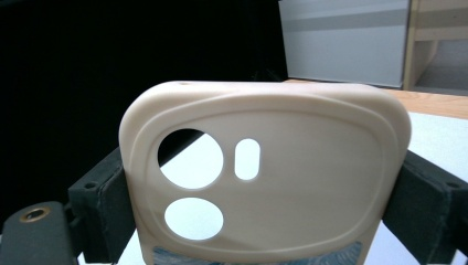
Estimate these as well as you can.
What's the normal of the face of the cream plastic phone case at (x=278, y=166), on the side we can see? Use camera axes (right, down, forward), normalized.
(0.00, 0.37, -0.93)
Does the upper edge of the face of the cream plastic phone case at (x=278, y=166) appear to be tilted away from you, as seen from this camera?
no
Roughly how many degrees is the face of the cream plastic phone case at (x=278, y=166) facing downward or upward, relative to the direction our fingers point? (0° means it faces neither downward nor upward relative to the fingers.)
downward by 3 degrees
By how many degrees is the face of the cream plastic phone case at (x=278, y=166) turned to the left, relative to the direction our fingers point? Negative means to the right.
0
